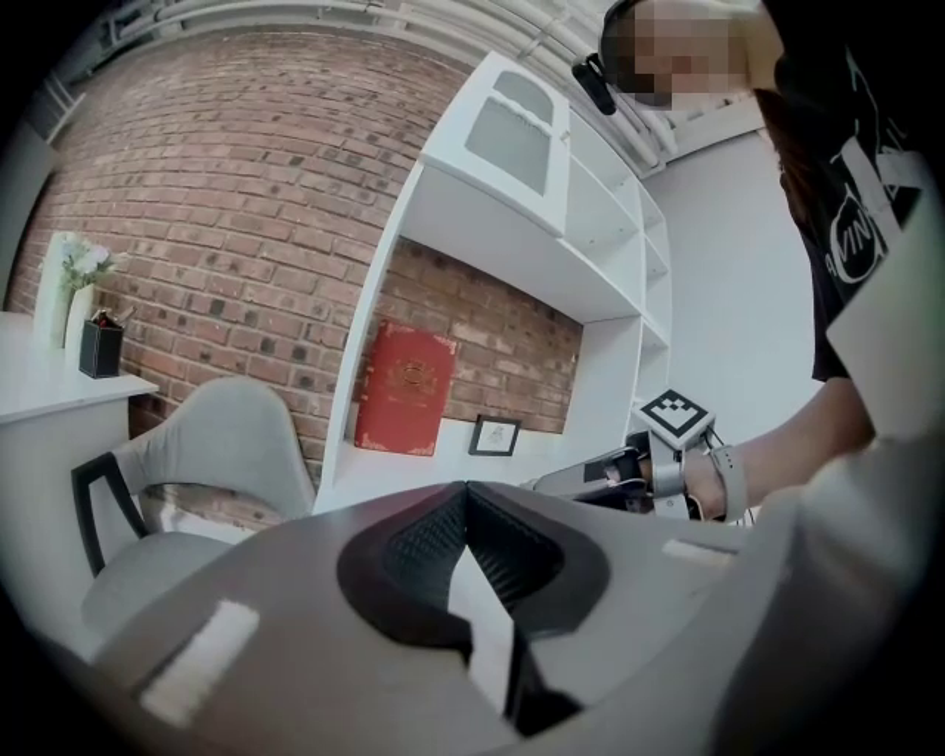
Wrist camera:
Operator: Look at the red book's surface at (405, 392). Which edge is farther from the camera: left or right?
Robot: right
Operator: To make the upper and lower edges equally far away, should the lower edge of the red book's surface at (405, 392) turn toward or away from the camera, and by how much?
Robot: turn it toward the camera by 7 degrees
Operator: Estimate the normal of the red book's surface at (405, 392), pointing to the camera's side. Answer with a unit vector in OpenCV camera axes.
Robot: (0.44, 0.06, -0.90)
